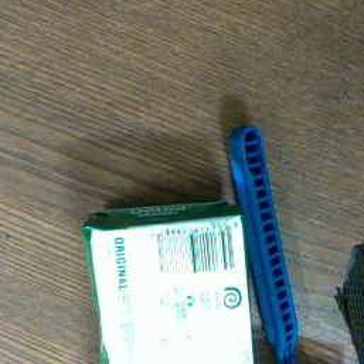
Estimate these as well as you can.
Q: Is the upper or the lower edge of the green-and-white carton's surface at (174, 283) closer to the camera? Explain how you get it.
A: Normal (right, down, forward): x=0.13, y=0.15, z=-0.98
Result: the upper edge
